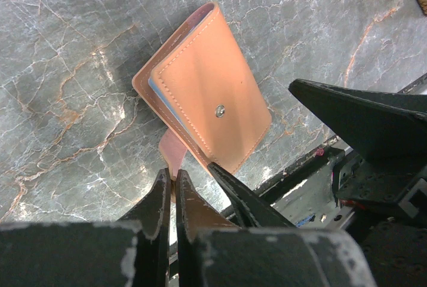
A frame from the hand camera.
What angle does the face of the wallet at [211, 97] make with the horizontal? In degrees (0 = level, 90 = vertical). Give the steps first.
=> Normal (right, down, forward): [0.67, 0.20, -0.72]
Up: [0.61, 0.28, -0.74]
Result: 5 degrees.
